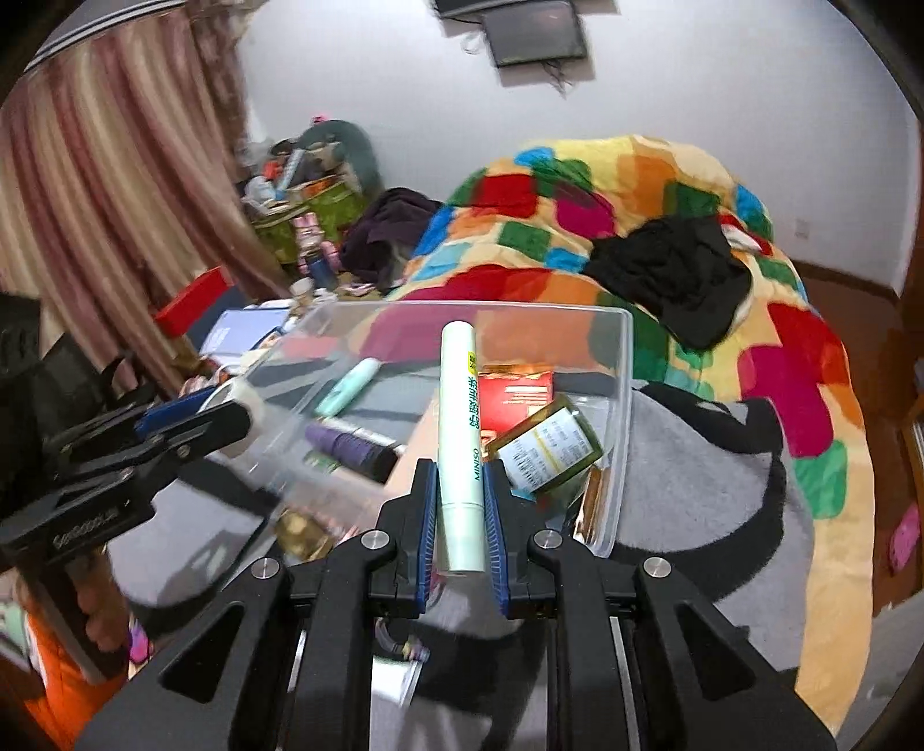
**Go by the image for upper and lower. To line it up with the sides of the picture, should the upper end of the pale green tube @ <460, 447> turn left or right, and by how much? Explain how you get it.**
Ends: upper <454, 321>; lower <464, 572>
Result: Turn it right by 2°.

